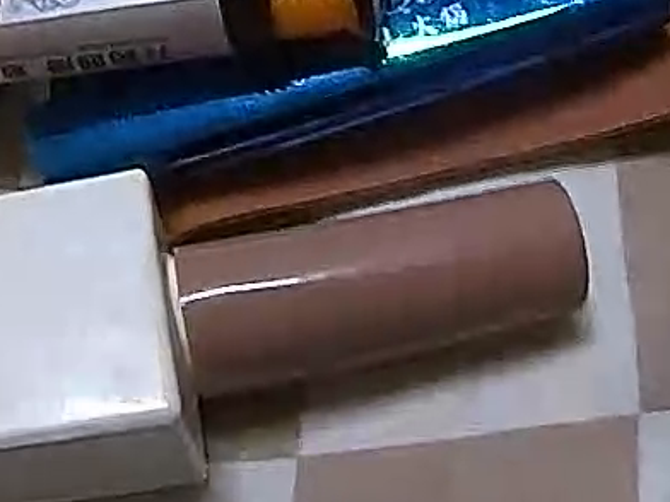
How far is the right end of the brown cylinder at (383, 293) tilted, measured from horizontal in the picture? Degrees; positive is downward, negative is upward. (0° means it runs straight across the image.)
-13
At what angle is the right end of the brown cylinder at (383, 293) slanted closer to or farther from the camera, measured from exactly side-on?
farther by 6°
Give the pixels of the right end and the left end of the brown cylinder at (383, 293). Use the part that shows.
(586, 242) and (179, 336)
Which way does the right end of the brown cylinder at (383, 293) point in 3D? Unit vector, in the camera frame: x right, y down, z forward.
x=0.97, y=-0.22, z=0.06
